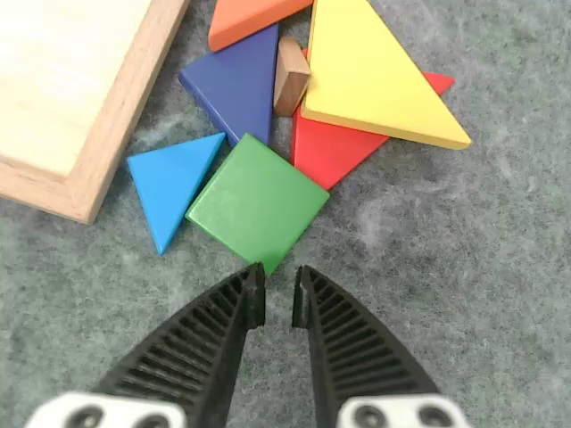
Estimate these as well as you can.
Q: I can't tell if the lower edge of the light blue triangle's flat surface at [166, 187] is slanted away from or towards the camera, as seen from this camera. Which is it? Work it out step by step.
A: Normal (right, down, forward): x=0.22, y=-0.12, z=-0.97
Result: Towards
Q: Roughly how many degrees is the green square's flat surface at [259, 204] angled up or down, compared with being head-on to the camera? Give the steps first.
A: Normal (right, down, forward): x=0.16, y=-0.09, z=-0.98
Result: 7° up
